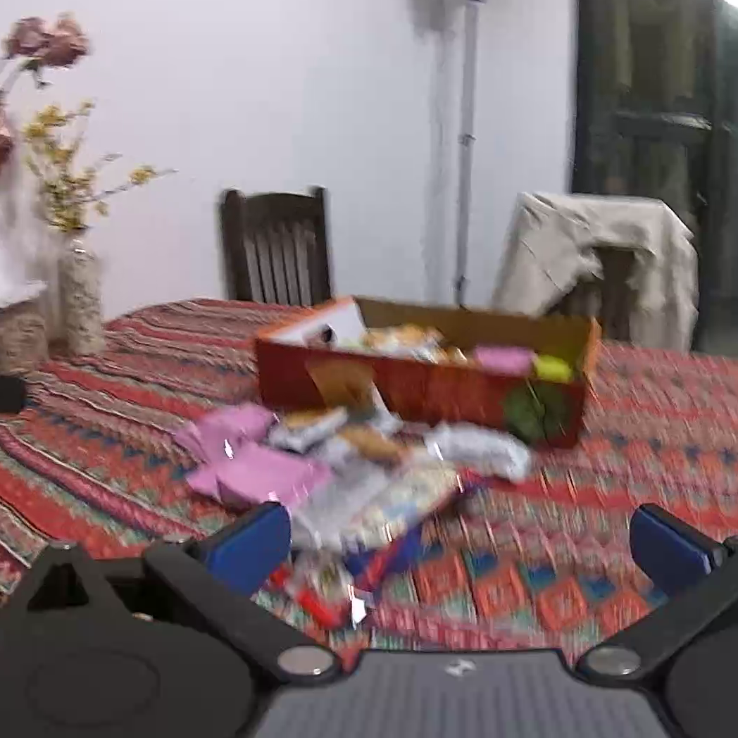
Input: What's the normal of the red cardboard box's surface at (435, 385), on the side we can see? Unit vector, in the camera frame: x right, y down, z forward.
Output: x=-0.42, y=0.36, z=-0.83
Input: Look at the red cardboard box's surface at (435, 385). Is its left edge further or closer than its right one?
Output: further
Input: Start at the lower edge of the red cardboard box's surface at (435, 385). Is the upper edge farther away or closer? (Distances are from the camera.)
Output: closer
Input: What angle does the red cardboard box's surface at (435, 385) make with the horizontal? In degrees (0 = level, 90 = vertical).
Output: 86 degrees
